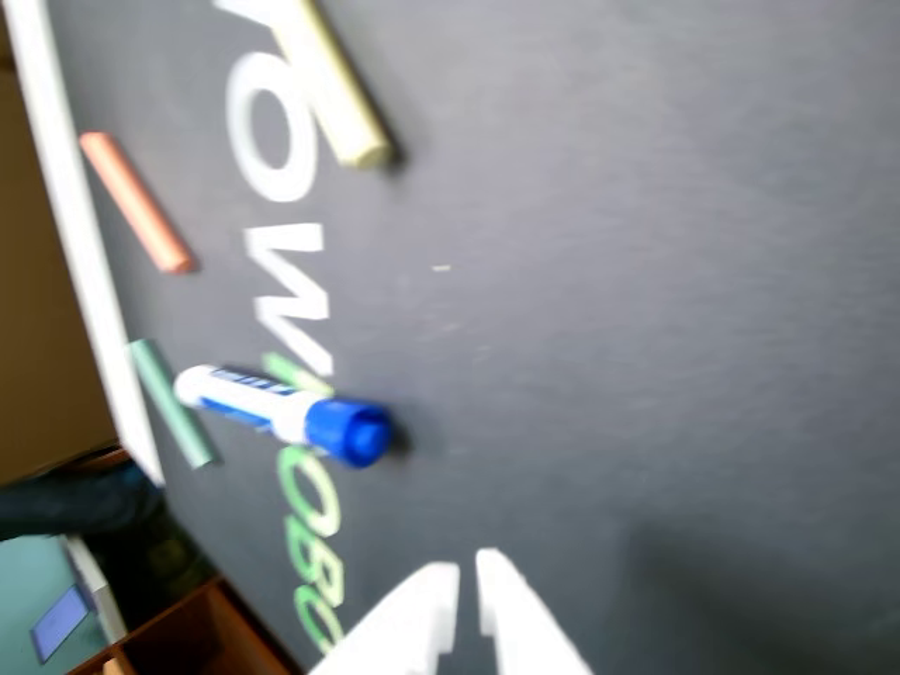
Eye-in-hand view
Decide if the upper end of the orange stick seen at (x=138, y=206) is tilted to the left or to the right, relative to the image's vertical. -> to the left
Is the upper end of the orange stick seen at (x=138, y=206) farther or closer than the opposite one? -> farther
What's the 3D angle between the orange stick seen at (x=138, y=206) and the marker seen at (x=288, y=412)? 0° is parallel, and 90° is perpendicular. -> 48 degrees
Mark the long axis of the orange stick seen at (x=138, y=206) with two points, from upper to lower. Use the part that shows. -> (x=89, y=131) and (x=182, y=272)
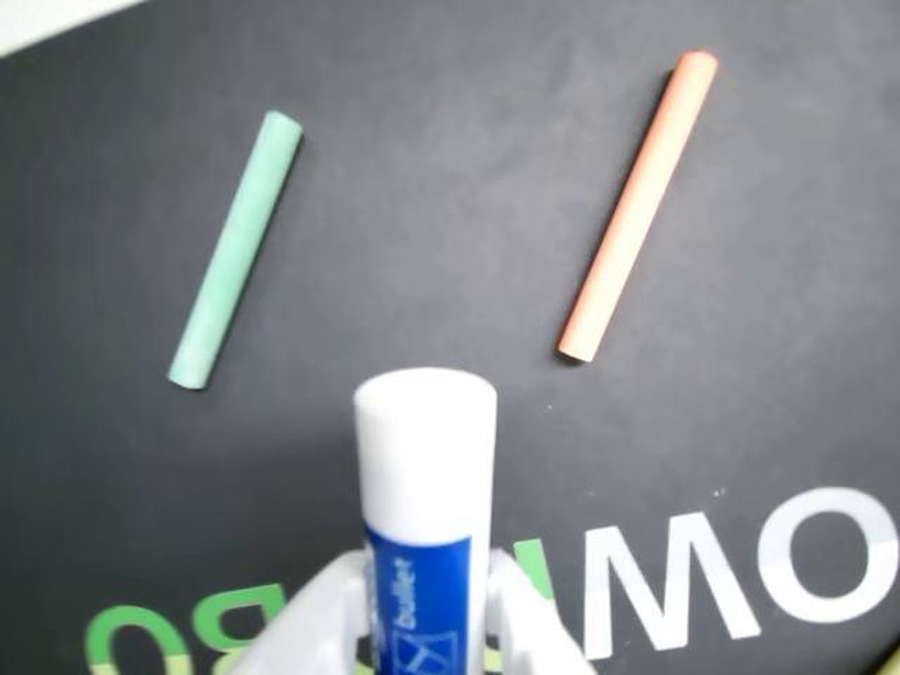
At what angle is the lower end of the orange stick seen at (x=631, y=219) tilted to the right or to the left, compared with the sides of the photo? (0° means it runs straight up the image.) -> 23 degrees to the left
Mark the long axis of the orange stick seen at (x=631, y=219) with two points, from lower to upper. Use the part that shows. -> (x=573, y=357) and (x=702, y=50)
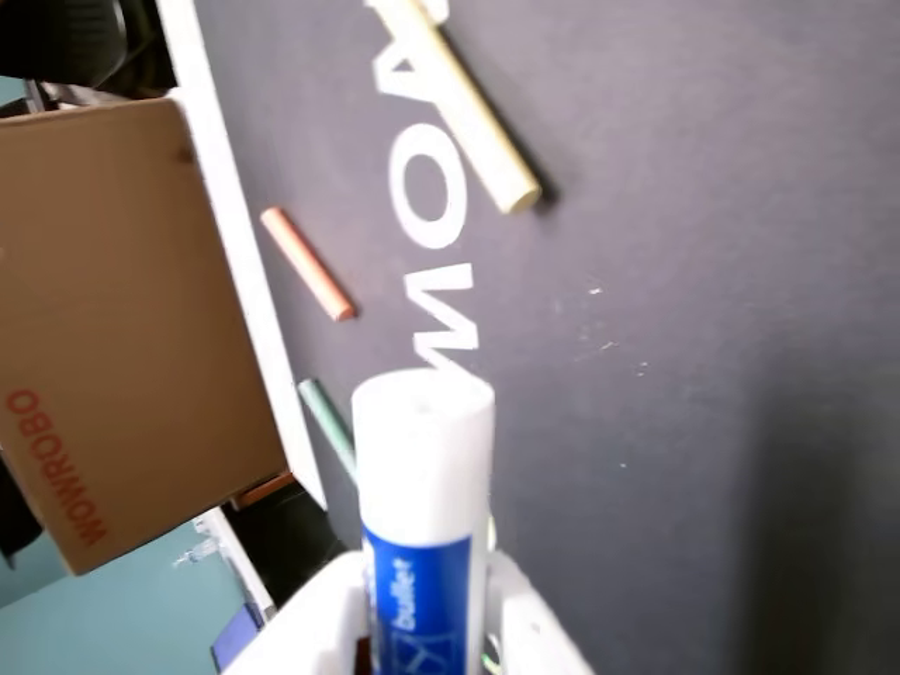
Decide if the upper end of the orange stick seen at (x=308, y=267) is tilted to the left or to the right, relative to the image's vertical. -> to the left
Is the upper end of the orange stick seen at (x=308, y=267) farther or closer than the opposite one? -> farther
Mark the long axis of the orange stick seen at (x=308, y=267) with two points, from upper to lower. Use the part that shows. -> (x=267, y=209) and (x=347, y=320)
